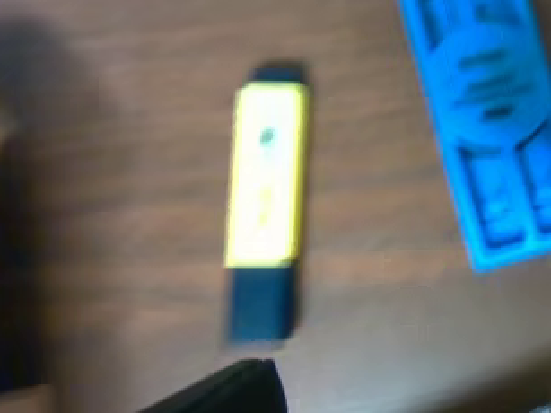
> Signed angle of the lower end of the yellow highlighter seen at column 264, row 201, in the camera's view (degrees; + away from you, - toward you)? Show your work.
Ends: lower column 257, row 341; upper column 271, row 64
Axis, upper to lower (right, down, forward): x=-0.04, y=0.99, z=-0.10
Result: -6
